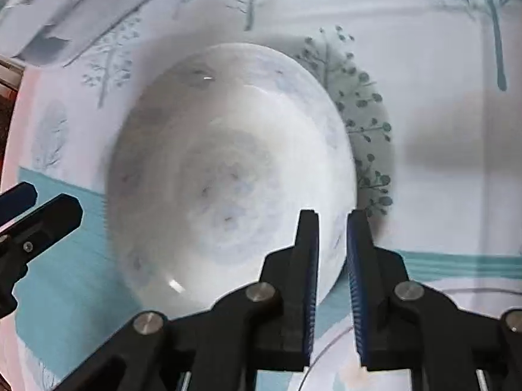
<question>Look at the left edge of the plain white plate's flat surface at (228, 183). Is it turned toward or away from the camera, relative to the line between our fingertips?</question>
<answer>Away.</answer>
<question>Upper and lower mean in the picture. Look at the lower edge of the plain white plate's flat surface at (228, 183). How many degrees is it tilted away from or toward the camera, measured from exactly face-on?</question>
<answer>Toward by 8 deg.</answer>
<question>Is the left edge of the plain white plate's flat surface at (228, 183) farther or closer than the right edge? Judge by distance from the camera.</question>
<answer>Farther.</answer>
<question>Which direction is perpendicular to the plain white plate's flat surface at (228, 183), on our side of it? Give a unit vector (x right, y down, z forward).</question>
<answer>(-0.48, -0.08, -0.87)</answer>
